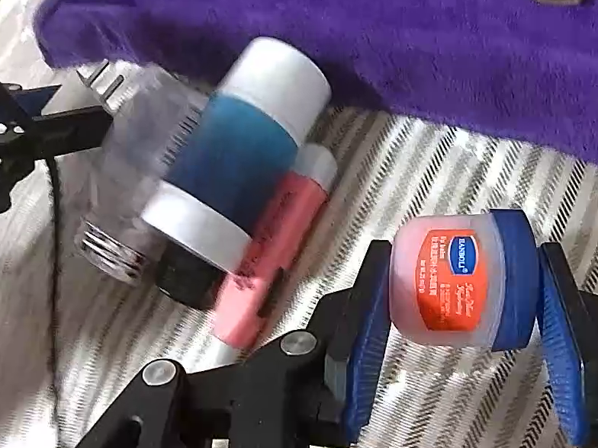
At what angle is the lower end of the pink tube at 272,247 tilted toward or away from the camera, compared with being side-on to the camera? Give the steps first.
Ends: lower 223,345; upper 327,149
Axis, upper to lower (right, down, forward): x=-0.48, y=0.86, z=-0.15
Result: Toward by 5°
